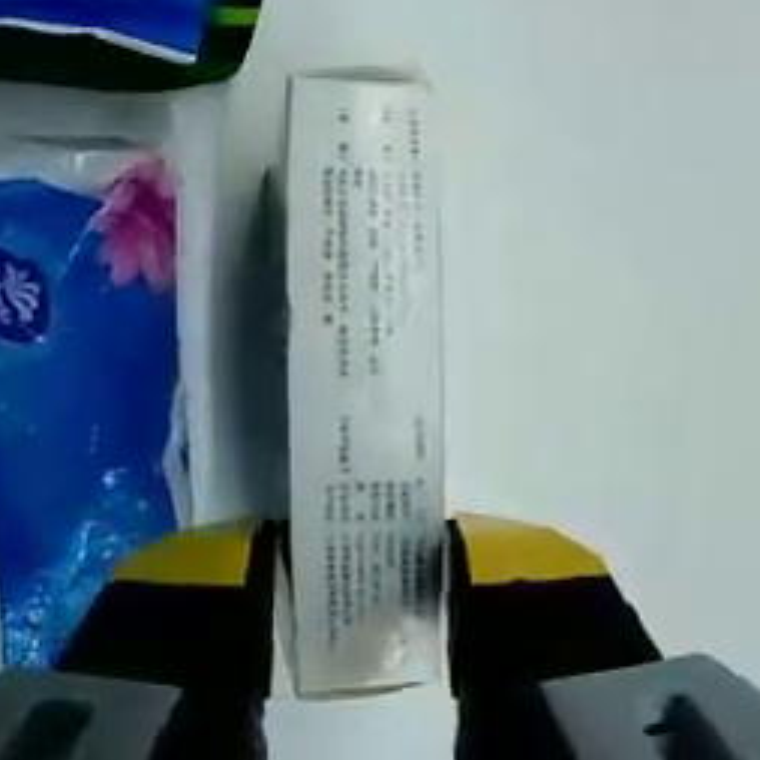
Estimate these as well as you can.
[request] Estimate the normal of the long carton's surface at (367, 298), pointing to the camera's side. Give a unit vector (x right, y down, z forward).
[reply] (0.25, 0.08, -0.96)
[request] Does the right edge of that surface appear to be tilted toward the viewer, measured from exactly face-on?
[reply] No
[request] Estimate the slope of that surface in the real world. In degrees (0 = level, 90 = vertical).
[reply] 4 degrees
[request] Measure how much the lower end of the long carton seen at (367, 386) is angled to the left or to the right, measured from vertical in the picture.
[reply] 0 degrees
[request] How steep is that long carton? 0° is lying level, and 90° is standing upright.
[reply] 1 degree
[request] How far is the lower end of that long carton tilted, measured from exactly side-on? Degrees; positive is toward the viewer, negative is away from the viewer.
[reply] -5
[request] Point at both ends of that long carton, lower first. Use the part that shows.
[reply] (369, 699) and (363, 70)
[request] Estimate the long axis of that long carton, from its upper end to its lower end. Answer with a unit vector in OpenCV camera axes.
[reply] (0.01, 1.00, 0.06)
